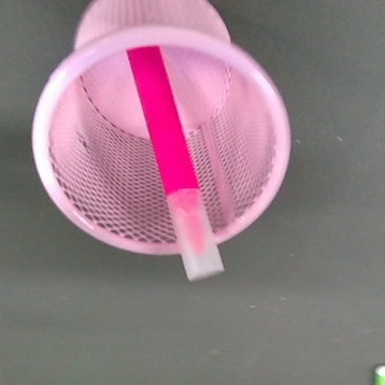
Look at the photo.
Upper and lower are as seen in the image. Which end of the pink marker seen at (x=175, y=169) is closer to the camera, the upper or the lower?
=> The lower end.
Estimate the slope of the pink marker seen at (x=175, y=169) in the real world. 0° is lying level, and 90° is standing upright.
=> 58°.
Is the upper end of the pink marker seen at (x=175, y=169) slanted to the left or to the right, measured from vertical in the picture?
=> To the left.
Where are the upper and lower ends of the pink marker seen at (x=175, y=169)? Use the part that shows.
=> (x=141, y=46) and (x=205, y=277)
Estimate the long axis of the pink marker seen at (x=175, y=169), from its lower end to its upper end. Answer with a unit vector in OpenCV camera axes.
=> (-0.25, -0.88, 0.40)
